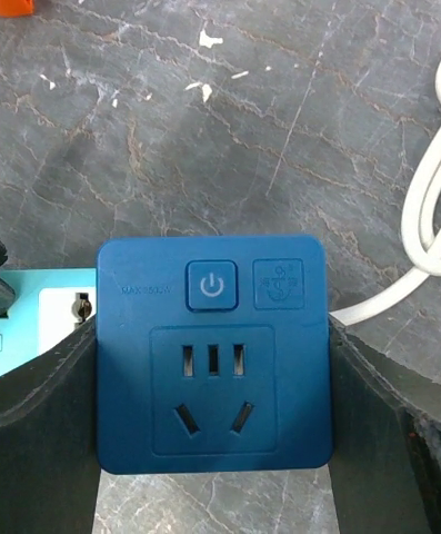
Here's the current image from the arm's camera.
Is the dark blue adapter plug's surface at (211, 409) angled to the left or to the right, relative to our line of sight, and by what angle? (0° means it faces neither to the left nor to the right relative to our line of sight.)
Left by 2°
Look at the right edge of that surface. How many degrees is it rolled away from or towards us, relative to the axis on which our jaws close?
0°
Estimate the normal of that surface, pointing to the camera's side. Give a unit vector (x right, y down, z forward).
(-0.01, -0.10, -0.99)
